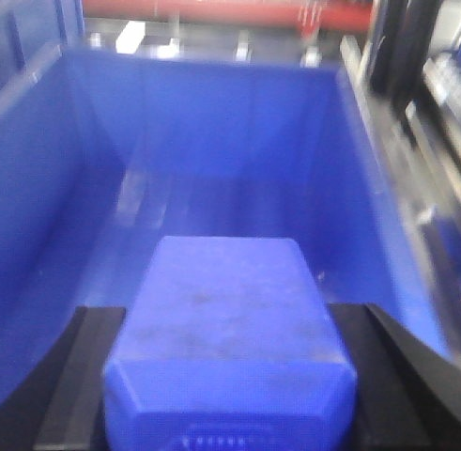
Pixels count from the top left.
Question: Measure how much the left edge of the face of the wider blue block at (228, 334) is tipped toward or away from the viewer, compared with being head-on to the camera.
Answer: 3 degrees toward.

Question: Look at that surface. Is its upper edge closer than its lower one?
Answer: No.

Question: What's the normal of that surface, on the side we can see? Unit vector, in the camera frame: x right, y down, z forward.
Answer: [0.03, -0.93, -0.38]

